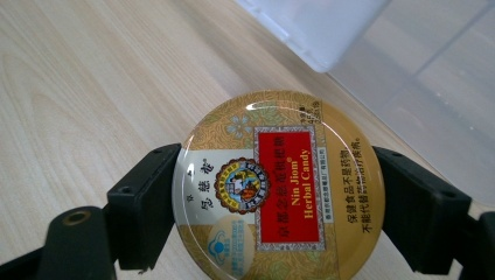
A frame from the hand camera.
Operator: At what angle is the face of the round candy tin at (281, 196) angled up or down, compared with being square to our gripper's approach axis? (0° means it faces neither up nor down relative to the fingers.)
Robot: 31° up
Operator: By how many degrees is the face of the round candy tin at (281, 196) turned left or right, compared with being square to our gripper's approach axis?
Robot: 2° left
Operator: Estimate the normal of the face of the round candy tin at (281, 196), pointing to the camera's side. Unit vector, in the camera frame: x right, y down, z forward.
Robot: (-0.02, -0.23, -0.97)
